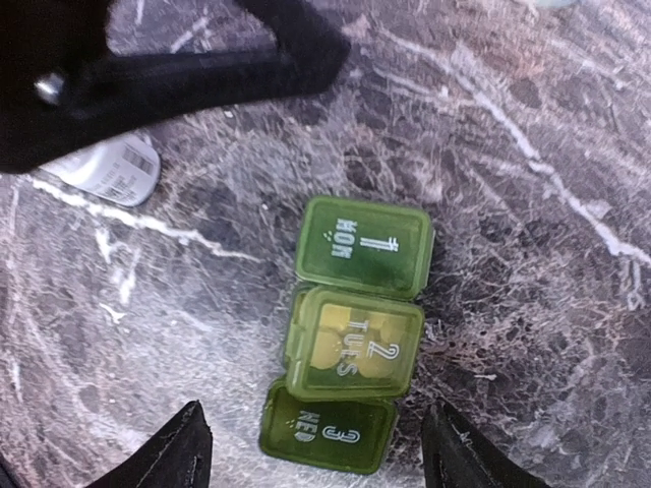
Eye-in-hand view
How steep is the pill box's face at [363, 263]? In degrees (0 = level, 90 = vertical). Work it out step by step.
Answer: Normal (right, down, forward): x=-0.17, y=-0.14, z=-0.98
Up: x=-0.16, y=-0.16, z=-0.97
Result: 1 degree
